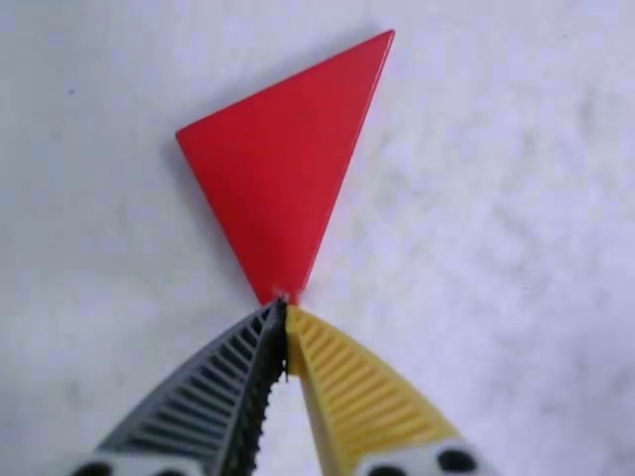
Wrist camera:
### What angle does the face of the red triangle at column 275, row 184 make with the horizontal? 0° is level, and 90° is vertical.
2 degrees

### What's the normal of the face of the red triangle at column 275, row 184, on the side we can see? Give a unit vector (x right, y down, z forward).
x=-0.01, y=0.11, z=-0.99

